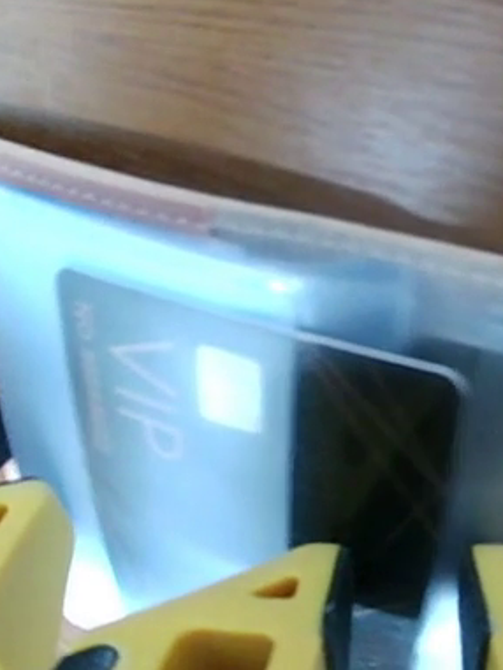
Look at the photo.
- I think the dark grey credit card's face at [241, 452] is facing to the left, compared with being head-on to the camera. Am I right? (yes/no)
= Yes
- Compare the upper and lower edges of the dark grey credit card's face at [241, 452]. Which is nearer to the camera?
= Upper
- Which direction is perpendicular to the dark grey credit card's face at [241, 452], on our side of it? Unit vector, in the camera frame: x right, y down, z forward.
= x=-0.49, y=0.44, z=-0.75
